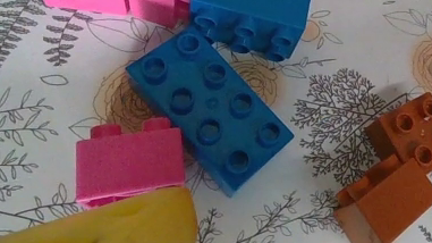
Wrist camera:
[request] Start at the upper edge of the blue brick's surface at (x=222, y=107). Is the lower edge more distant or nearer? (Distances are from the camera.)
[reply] Nearer
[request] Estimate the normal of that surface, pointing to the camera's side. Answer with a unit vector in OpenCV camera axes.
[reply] x=0.06, y=-0.29, z=-0.96
